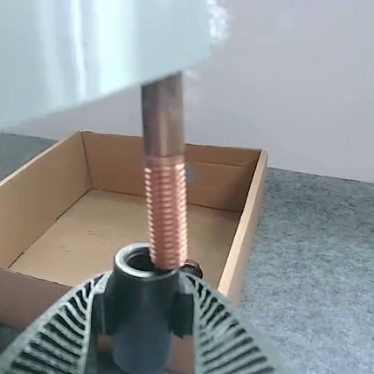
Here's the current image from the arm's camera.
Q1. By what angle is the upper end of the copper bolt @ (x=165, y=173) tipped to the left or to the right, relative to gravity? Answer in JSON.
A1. {"direction": "none", "degrees": 0}

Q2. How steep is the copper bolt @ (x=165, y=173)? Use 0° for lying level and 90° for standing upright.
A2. 87 degrees

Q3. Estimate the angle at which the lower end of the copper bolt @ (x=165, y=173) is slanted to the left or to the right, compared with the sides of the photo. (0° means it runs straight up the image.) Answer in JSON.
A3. {"direction": "right", "degrees": 3}

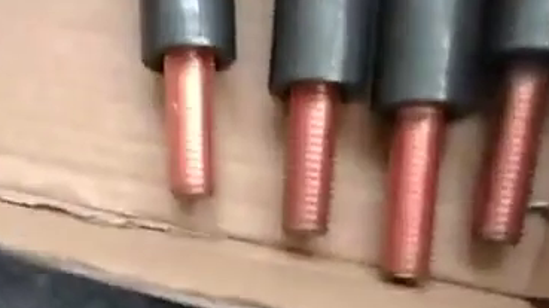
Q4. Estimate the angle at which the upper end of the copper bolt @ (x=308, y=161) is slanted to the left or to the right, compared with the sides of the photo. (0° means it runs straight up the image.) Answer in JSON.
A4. {"direction": "right", "degrees": 3}

